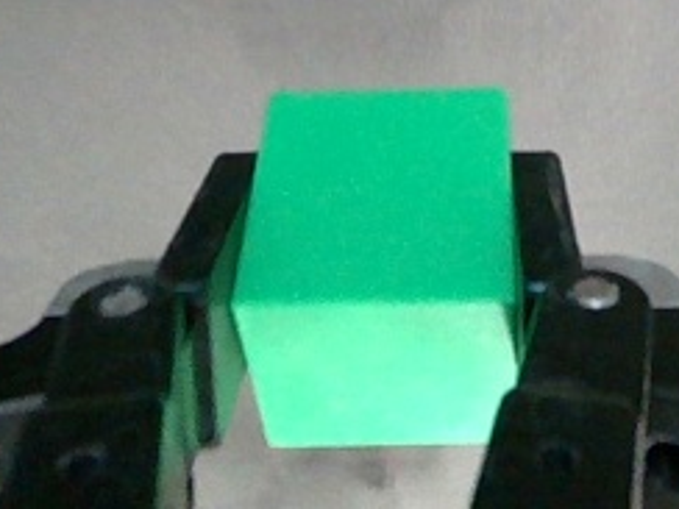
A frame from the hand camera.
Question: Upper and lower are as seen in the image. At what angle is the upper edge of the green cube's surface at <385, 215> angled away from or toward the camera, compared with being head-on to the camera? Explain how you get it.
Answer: Normal (right, down, forward): [-0.04, -0.55, -0.84]
Result: 35 degrees away from the camera.

